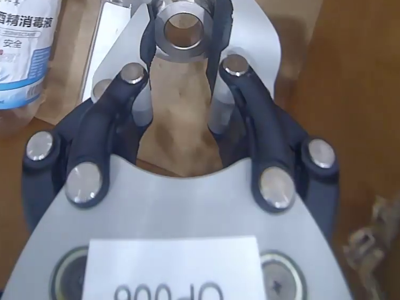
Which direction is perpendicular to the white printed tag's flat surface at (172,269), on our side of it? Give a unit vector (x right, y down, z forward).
x=0.05, y=-0.43, z=-0.90
